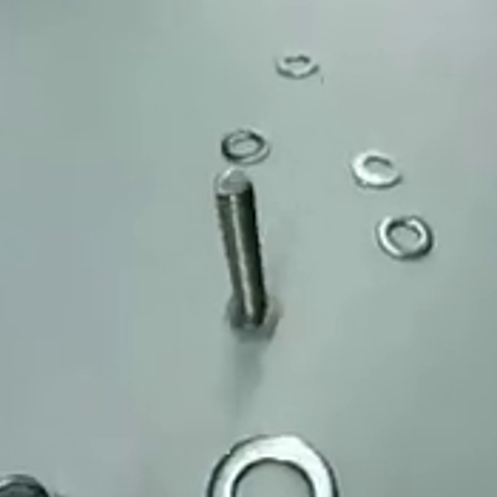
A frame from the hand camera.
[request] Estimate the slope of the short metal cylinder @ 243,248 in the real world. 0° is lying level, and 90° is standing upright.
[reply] 88 degrees
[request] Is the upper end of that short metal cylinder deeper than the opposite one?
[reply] No
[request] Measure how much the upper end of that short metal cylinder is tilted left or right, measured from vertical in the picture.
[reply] 9 degrees left
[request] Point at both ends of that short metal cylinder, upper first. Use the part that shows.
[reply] 230,169 and 254,328
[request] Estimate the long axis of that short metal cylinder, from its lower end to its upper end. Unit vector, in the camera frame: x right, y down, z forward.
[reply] [-0.09, -0.64, -0.76]
